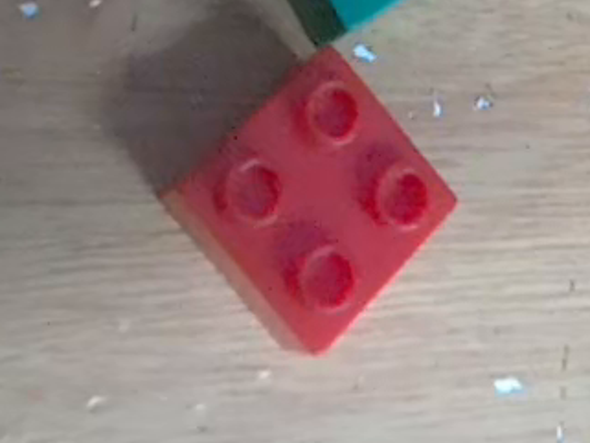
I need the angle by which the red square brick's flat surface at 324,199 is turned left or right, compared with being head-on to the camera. Right by 14°.
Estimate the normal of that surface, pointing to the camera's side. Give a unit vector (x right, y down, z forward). [0.21, 0.01, -0.98]
